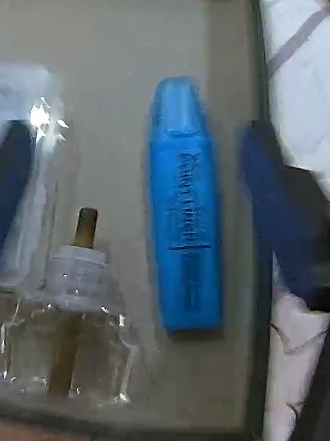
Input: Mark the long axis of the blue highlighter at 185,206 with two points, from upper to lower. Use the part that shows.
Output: 177,78 and 190,332
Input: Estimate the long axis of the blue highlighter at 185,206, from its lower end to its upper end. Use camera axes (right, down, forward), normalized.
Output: [-0.03, -0.97, 0.25]
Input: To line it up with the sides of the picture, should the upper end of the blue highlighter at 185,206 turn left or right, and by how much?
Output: turn it 3° right
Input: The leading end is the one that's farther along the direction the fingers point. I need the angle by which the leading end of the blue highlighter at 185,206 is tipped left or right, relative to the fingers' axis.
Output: 0°
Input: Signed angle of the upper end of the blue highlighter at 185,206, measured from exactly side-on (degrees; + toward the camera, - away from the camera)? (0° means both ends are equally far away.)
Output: -18
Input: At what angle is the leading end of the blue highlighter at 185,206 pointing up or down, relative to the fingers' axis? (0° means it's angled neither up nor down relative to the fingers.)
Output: 35° up
